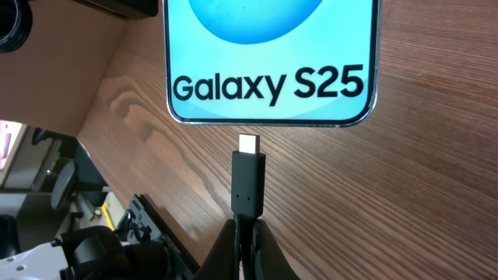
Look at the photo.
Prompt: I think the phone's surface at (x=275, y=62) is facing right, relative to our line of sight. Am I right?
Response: No

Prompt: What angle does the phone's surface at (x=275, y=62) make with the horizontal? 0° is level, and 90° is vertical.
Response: 24 degrees

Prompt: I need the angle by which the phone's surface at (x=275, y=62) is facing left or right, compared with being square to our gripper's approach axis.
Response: Left by 23 degrees

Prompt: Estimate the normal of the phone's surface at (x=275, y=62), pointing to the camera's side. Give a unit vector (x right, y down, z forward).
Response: (-0.37, 0.15, -0.92)

